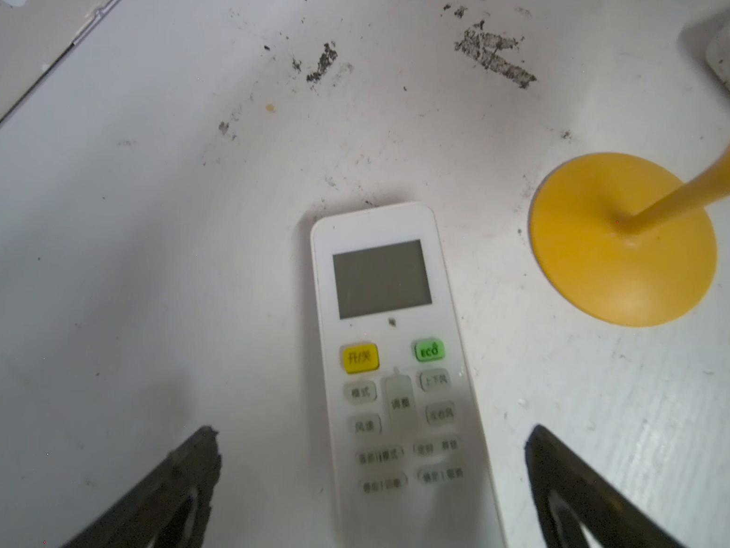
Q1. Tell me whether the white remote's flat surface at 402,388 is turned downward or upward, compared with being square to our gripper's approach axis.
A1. up

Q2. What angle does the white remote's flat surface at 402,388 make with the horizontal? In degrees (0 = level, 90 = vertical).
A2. 1°

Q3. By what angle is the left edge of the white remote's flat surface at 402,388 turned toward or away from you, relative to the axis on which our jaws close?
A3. 5° away

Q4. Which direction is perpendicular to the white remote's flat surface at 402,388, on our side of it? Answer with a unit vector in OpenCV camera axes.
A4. (-0.08, -0.23, -0.97)

